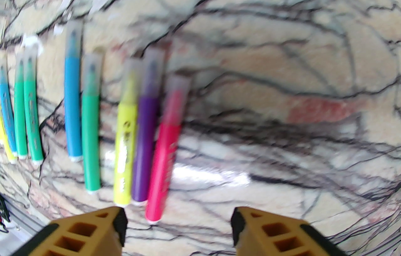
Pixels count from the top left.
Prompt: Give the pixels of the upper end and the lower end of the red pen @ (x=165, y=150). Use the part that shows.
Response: (x=180, y=74) and (x=152, y=224)

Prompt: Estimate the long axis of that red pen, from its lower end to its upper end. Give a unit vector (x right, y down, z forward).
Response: [0.20, -0.96, -0.19]

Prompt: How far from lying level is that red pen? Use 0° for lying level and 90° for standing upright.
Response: 3 degrees

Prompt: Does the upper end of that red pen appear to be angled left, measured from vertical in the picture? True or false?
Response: false

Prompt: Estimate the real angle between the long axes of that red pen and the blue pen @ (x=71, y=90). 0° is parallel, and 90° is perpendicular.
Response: 11 degrees

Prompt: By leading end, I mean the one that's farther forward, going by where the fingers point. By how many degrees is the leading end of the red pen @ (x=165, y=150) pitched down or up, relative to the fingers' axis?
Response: up by 66 degrees

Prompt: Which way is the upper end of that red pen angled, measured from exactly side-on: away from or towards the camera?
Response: towards

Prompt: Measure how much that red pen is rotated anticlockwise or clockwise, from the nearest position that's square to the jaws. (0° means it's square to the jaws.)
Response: clockwise by 13 degrees

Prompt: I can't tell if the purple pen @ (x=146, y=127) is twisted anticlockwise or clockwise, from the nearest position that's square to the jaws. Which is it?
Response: clockwise

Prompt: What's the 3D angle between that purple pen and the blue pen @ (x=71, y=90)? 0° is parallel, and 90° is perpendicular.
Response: 7 degrees

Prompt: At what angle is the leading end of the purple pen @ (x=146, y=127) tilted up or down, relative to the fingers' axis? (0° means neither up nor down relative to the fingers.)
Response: up by 64 degrees

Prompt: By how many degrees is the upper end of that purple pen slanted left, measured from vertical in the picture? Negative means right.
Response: -6

